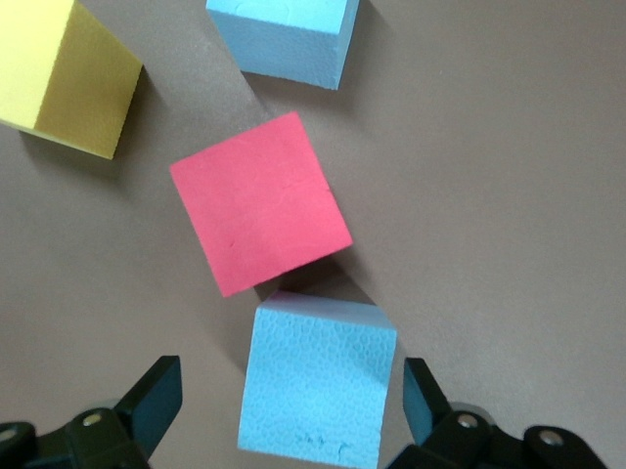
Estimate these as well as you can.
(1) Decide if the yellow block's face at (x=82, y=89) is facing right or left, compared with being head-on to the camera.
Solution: right
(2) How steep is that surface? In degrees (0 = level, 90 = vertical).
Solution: 90 degrees
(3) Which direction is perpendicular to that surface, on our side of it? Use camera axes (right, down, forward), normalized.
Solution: [0.95, 0.31, -0.06]
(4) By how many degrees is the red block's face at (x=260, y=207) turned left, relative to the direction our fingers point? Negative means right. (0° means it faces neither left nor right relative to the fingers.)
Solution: 3
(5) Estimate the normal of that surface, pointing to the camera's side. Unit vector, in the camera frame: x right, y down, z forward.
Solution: [-0.06, -0.01, -1.00]
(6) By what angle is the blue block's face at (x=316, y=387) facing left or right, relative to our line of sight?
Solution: left by 3 degrees
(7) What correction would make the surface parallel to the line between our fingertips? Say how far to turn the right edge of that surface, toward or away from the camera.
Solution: turn it away from the camera by 3 degrees
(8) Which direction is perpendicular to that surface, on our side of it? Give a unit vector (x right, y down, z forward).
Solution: [-0.06, -0.02, -1.00]
